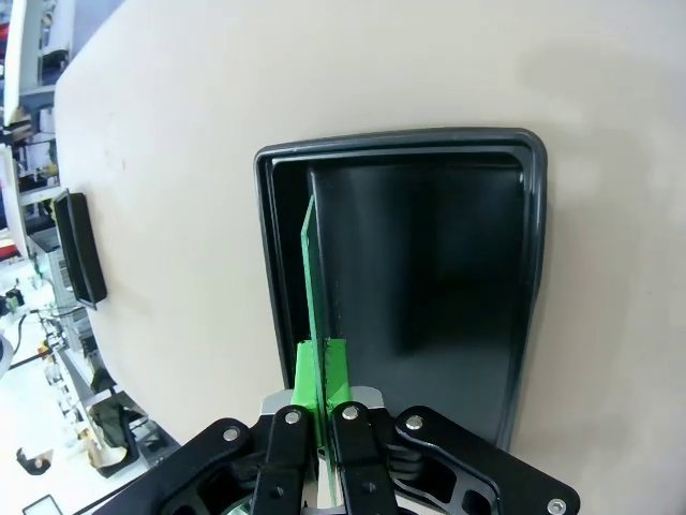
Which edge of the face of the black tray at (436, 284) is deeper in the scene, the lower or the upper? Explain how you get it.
Normal (right, down, forward): (-0.61, 0.25, -0.75)
Result: Lower

